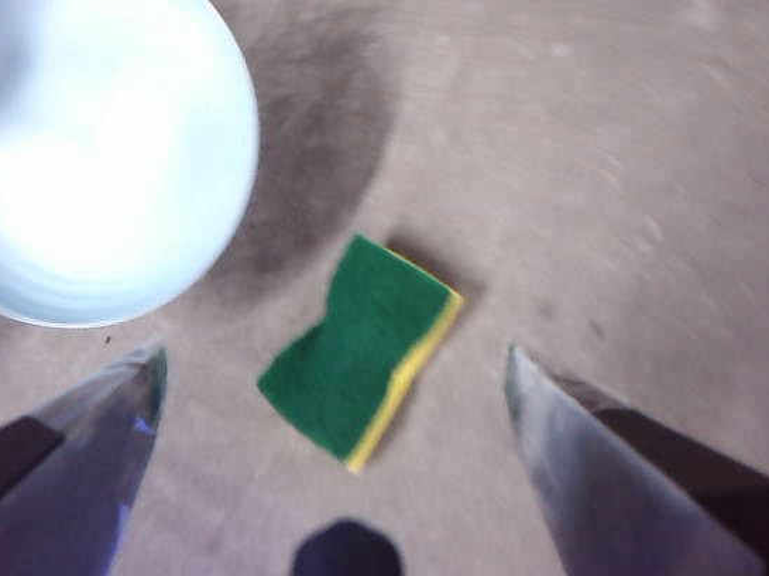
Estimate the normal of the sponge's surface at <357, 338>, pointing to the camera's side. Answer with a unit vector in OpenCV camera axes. [-0.29, -0.22, -0.93]
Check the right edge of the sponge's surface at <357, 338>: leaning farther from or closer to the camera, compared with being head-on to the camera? closer
